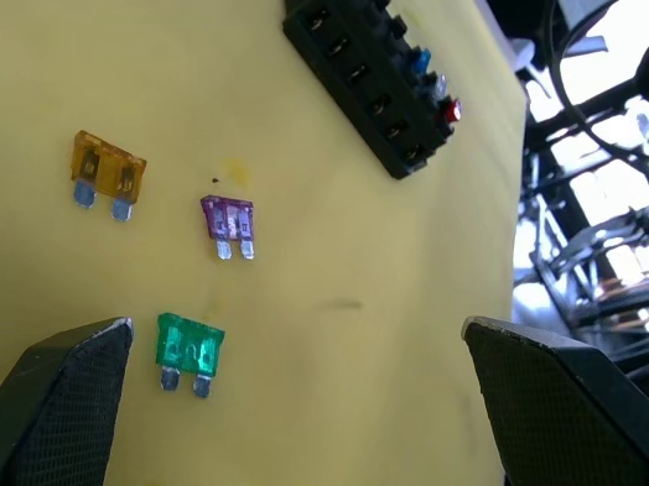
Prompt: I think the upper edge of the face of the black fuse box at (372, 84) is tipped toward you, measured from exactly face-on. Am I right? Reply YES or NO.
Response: YES

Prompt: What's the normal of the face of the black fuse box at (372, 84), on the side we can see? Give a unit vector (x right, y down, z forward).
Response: [0.03, 0.49, -0.87]

